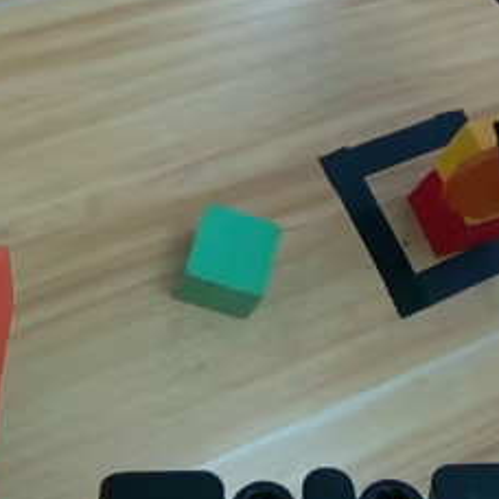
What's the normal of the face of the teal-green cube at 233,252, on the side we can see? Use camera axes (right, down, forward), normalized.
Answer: x=0.19, y=-0.35, z=-0.92
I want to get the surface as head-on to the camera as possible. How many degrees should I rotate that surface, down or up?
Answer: turn it 21° down
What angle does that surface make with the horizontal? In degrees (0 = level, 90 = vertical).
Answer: 1°
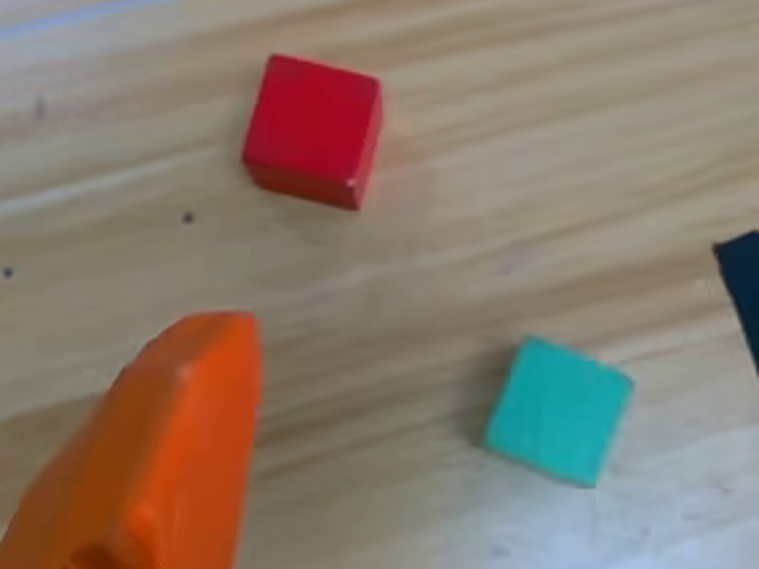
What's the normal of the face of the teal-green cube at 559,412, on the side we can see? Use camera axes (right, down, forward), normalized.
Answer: x=-0.03, y=-0.19, z=-0.98
